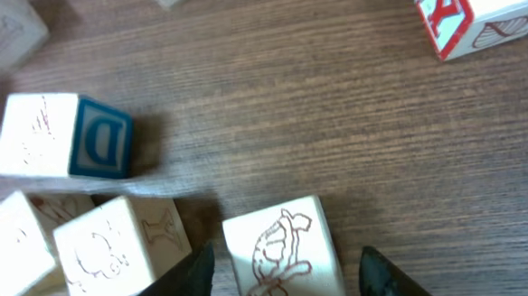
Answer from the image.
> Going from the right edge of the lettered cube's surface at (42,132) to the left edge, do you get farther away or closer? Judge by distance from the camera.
Farther away
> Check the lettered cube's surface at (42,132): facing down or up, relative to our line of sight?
Up
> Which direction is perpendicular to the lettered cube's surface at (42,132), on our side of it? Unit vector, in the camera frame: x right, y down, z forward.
[-0.22, -0.16, -0.96]
